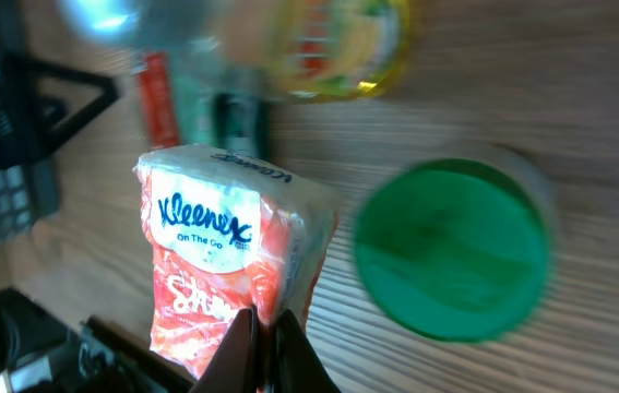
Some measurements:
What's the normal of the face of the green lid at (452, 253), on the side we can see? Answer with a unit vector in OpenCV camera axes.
(-0.52, 0.18, -0.83)
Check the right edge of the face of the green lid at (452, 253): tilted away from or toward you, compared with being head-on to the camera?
toward me
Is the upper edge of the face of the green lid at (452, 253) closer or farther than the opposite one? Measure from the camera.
closer
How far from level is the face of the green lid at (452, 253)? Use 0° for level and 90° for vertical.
3°
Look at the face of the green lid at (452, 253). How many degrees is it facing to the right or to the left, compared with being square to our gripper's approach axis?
to the left by 39°
